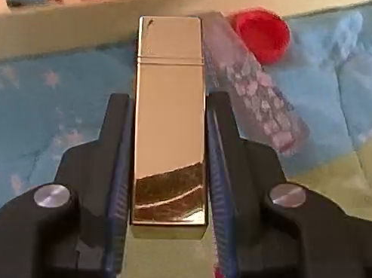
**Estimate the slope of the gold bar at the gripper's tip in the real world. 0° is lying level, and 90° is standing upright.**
8 deg

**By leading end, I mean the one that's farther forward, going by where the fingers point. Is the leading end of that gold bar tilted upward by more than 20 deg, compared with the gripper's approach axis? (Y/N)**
Y

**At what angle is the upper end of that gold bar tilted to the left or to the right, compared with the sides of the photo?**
right by 1 deg

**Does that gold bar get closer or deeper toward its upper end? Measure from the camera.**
deeper

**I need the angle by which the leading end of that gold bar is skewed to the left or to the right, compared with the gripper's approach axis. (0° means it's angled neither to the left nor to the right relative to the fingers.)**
right by 1 deg

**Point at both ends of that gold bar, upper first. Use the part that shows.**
x=170, y=16 and x=168, y=238

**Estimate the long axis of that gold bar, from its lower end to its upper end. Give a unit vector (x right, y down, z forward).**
[-0.01, -0.93, 0.36]

